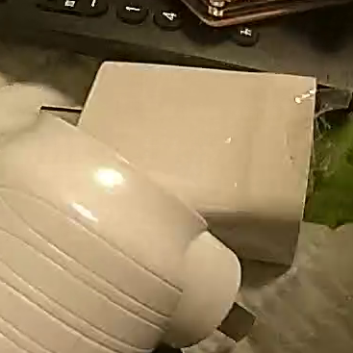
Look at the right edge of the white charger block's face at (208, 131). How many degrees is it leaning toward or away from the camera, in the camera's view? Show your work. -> Normal (right, down, forward): x=-0.04, y=-0.56, z=-0.83
Result: toward by 1°
